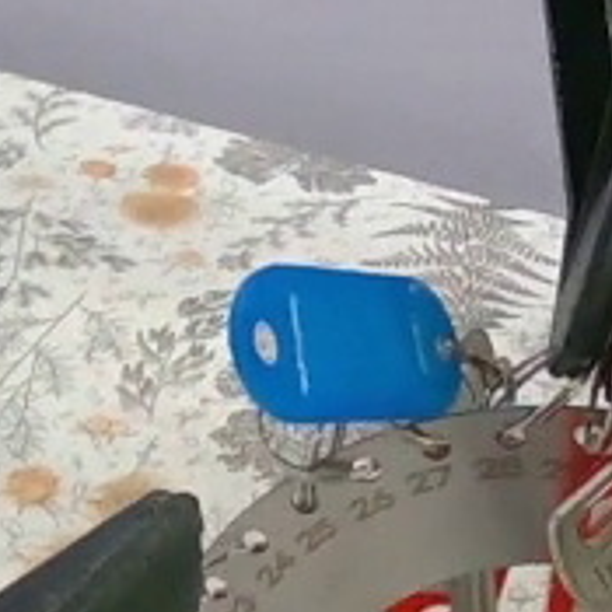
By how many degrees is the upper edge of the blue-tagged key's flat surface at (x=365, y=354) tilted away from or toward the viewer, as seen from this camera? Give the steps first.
Normal (right, down, forward): (0.50, -0.15, -0.86)
Result: Away by 8°

